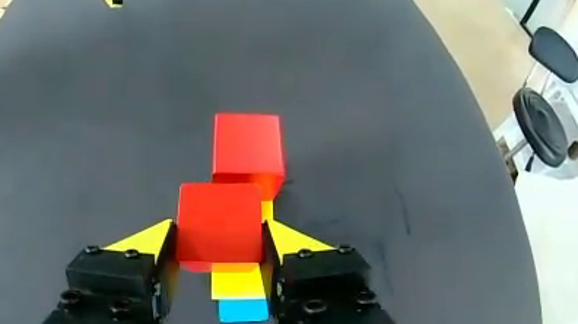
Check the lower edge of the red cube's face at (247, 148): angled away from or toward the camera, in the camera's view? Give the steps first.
Normal (right, down, forward): [0.20, -0.46, -0.87]
Result: toward
